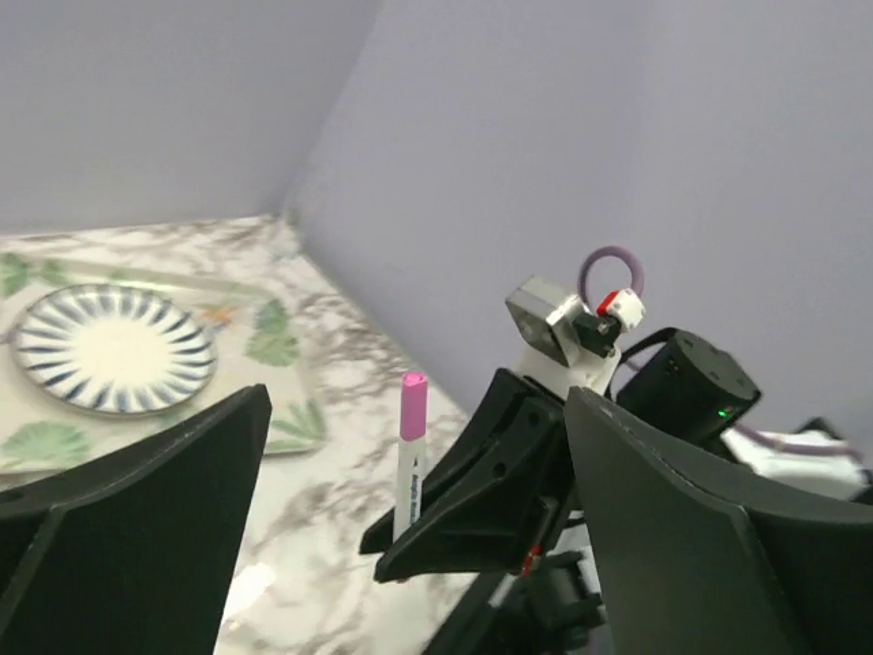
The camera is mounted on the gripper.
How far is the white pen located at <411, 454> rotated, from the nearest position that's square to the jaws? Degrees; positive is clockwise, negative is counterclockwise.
6

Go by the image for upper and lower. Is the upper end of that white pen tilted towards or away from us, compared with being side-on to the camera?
towards us

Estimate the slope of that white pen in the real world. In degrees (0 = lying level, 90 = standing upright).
61°

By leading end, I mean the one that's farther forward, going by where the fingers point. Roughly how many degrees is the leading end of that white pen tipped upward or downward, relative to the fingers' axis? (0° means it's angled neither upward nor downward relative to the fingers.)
upward by 64°

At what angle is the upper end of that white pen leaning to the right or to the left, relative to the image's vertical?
to the right by 4°

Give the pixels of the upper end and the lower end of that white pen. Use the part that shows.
<417, 373> and <405, 540>

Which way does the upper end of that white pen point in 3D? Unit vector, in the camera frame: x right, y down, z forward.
[0.08, -0.91, -0.40]

